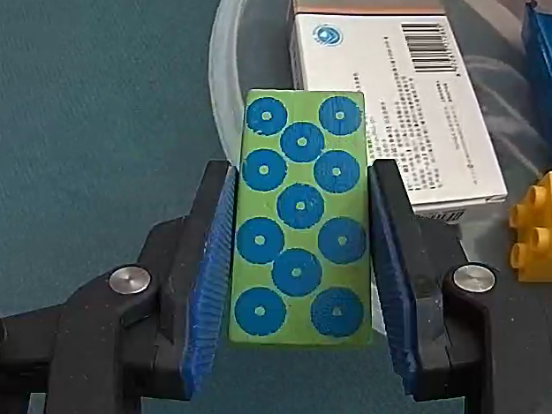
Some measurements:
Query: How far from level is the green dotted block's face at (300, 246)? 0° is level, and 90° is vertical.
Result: 12 degrees
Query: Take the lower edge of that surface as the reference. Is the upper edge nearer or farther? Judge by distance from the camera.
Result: farther
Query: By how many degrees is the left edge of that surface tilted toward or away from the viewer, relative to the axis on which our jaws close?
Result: toward by 1 degree
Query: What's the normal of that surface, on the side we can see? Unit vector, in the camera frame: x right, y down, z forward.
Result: [-0.03, -0.21, -0.98]
